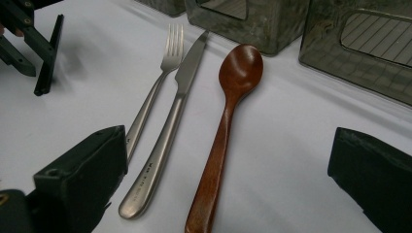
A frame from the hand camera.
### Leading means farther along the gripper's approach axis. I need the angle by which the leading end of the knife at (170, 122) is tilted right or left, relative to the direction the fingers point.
right by 13 degrees

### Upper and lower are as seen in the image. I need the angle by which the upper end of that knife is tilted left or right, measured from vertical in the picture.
right by 20 degrees

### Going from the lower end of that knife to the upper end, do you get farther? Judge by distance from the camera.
yes

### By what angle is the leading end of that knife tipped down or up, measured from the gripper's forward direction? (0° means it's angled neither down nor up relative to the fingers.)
up by 34 degrees

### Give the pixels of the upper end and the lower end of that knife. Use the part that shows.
(203, 29) and (135, 221)

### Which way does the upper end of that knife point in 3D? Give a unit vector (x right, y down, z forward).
(0.18, -0.78, 0.60)

